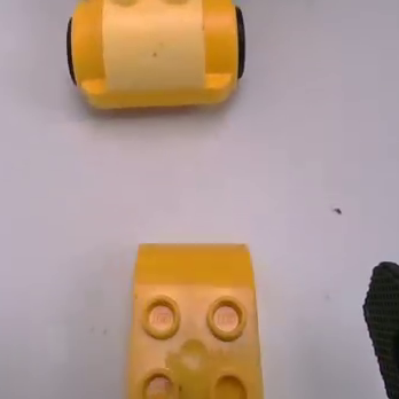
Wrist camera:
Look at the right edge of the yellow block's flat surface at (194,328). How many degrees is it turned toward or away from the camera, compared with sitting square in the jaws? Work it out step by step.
Normal (right, down, forward): [-0.02, -0.40, -0.92]
Line between the fingertips: [1.00, -0.01, 0.06]
Result: 4 deg toward

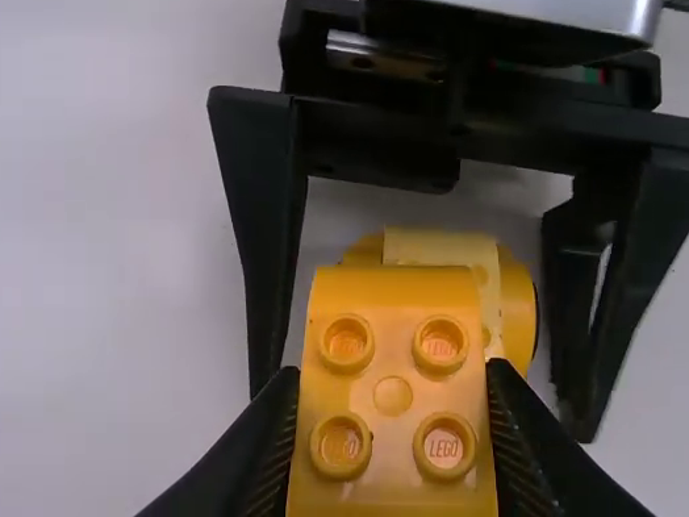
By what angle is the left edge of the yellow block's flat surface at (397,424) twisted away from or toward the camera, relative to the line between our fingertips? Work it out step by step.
Normal (right, down, forward): [-0.04, -0.43, -0.90]
Line between the fingertips: [1.00, 0.00, -0.09]
Result: 2 deg toward

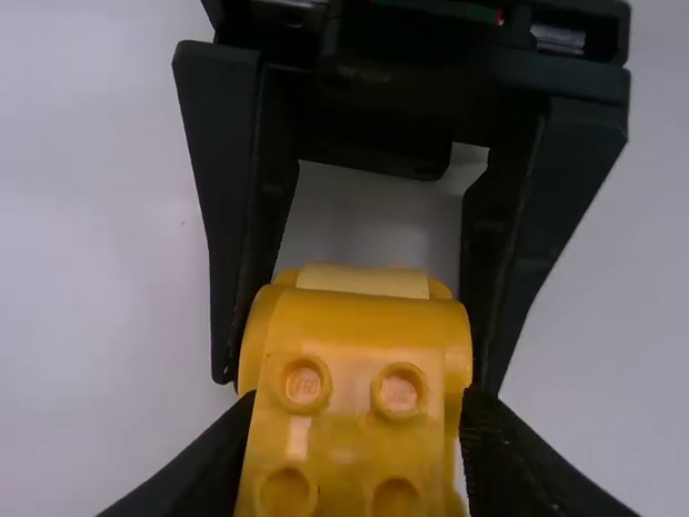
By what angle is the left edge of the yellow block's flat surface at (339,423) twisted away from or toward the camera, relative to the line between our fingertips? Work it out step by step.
Normal (right, down, forward): [0.02, -0.41, -0.91]
Line between the fingertips: [1.00, -0.01, -0.05]
Result: 4 deg toward

